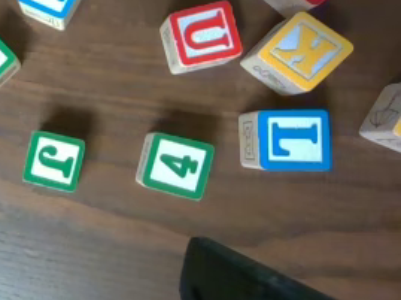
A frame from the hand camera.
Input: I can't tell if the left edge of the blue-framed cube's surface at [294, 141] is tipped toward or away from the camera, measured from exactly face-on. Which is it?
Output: toward the camera
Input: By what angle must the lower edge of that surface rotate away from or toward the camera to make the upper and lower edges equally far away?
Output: turn it away from the camera by 1°
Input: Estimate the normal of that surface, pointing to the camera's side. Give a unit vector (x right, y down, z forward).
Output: (0.22, 0.00, -0.98)
